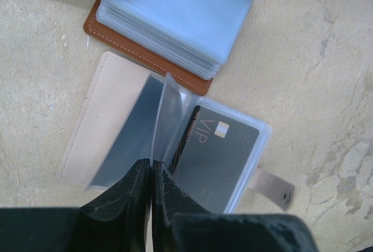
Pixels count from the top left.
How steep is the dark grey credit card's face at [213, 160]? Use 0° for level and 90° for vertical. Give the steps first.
Normal (right, down, forward): x=0.10, y=0.12, z=-0.99
Up: x=0.29, y=0.18, z=-0.94
Result: 12°
